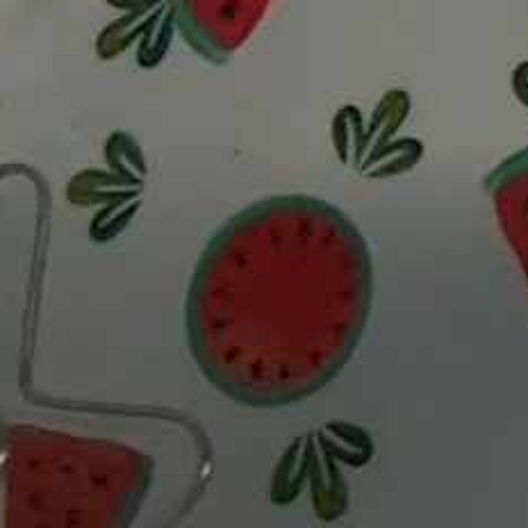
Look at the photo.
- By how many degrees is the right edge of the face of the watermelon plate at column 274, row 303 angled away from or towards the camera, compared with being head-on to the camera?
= 39 degrees towards the camera
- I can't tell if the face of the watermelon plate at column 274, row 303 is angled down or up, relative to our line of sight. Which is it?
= up
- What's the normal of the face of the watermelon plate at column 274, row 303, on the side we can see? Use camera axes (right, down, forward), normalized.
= (-0.60, -0.31, -0.74)
